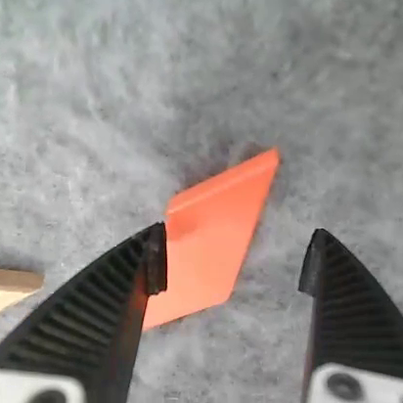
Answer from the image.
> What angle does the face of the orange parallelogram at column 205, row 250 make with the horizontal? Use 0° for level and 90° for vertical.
3°
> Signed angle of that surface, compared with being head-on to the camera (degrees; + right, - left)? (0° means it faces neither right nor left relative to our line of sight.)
2
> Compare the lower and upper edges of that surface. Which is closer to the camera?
The upper edge
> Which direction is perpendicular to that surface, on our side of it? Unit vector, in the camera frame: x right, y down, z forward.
x=0.02, y=0.52, z=-0.85
